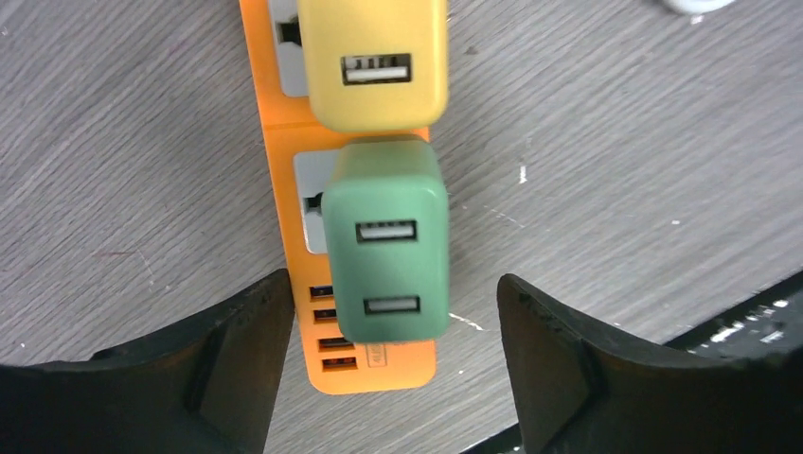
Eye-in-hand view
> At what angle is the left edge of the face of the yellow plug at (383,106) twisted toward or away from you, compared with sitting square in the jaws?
toward by 2°
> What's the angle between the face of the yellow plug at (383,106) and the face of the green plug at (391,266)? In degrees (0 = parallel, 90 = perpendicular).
2°
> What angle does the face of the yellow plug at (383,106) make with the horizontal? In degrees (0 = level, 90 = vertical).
2°
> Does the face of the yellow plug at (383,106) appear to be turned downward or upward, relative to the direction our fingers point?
up
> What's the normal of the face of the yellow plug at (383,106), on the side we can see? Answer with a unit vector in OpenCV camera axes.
x=0.04, y=0.40, z=-0.91
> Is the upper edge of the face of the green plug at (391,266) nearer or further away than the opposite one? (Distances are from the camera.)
nearer
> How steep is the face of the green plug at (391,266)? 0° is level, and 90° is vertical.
3°
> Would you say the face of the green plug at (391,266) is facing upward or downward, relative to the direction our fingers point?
up
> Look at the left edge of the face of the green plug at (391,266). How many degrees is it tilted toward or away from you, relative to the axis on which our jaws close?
toward by 1°
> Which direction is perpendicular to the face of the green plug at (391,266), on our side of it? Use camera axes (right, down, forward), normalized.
x=0.01, y=0.39, z=-0.92
